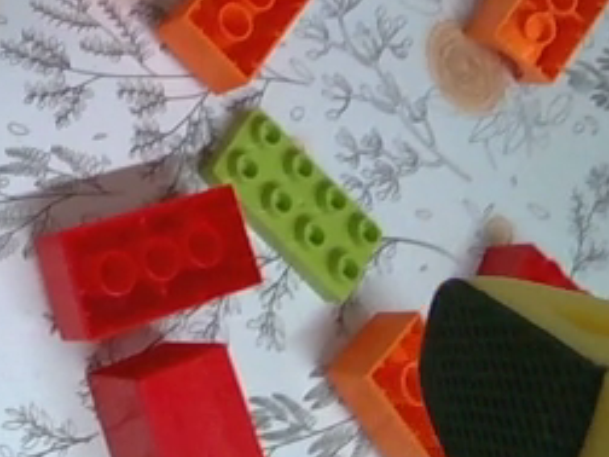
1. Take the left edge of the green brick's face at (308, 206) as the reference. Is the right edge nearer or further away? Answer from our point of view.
Further away.
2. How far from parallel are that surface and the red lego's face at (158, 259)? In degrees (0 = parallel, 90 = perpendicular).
1°.
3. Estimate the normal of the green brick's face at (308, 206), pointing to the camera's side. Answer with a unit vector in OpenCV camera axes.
(0.60, -0.09, -0.80)
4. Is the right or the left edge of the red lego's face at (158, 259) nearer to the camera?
Left.
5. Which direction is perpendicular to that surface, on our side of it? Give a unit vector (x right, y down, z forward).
(0.60, -0.11, -0.79)
